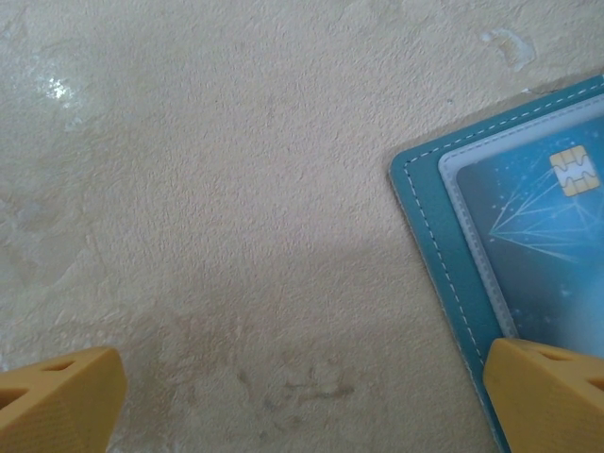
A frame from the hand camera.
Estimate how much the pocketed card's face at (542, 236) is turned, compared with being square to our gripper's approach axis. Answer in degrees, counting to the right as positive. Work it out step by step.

Normal (right, down, forward): x=-0.08, y=-0.05, z=-1.00
Fingers: x=0.00, y=-0.44, z=0.90
Result: -5

